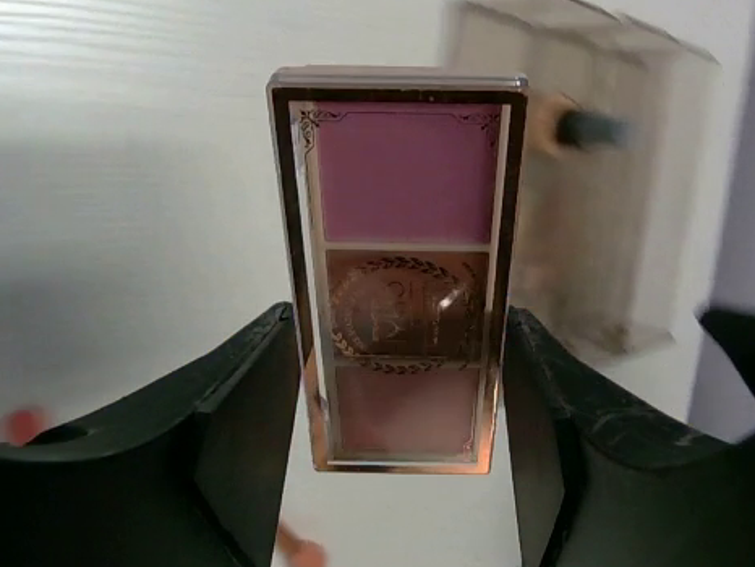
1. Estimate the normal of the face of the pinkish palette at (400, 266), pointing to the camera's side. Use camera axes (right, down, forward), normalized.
x=-0.05, y=0.55, z=-0.84
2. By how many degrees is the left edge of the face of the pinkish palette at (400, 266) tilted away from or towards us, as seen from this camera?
away by 1°
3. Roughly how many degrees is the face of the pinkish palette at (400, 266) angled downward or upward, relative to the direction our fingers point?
up by 21°
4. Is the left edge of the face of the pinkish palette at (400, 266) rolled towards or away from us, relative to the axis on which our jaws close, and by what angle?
towards by 1°
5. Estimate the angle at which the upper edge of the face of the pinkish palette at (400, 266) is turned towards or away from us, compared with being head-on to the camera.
towards by 32°
